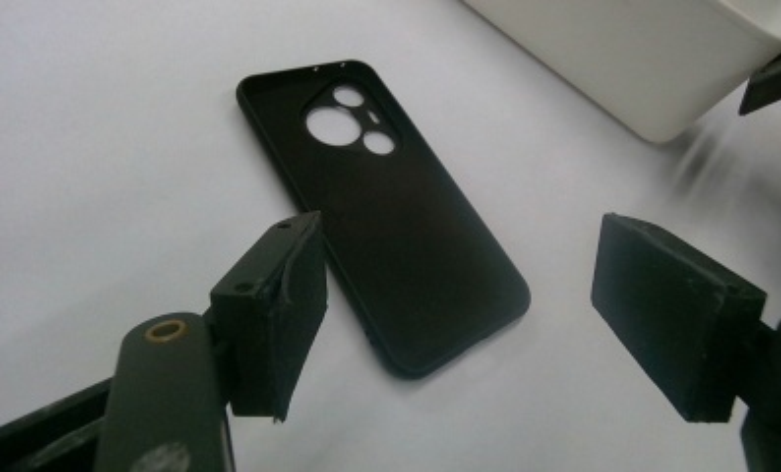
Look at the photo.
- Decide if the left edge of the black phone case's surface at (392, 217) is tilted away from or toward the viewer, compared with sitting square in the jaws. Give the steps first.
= Normal (right, down, forward): [0.23, -0.52, -0.82]
Line between the fingertips: [1.00, 0.00, -0.06]
Result: Toward the viewer
